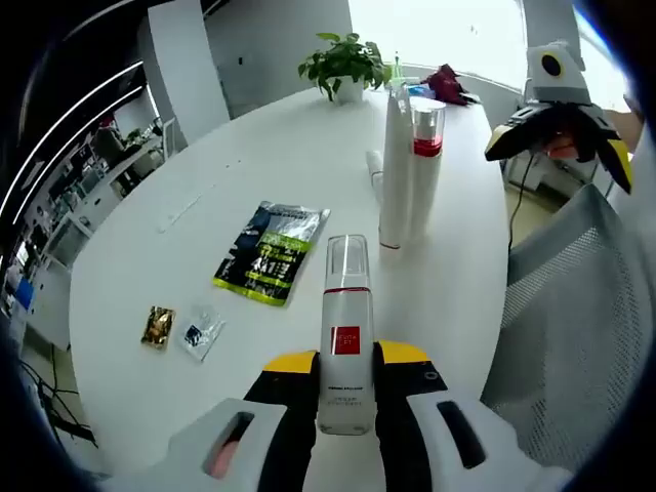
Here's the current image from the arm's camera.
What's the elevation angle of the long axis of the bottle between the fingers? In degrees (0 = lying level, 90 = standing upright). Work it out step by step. Ends: lower (344, 435); upper (347, 235)
Axis, upper to lower (right, down, forward): [-0.05, 0.82, -0.57]
Up: [-0.13, -0.64, -0.76]
Result: 5 degrees.
